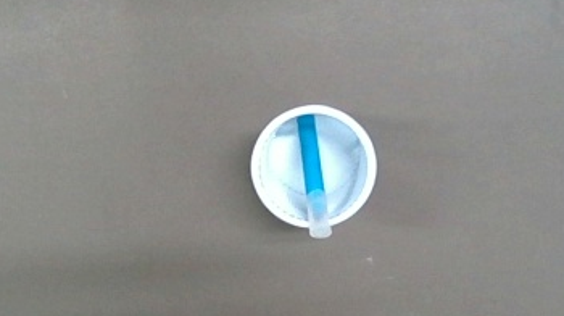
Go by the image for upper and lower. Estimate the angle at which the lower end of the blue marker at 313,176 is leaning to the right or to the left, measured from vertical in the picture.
7° to the right
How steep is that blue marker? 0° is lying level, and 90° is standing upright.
37°
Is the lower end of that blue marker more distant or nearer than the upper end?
nearer
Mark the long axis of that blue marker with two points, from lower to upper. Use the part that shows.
320,238 and 306,114
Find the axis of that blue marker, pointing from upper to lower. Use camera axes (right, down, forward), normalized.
[0.08, 0.87, -0.49]
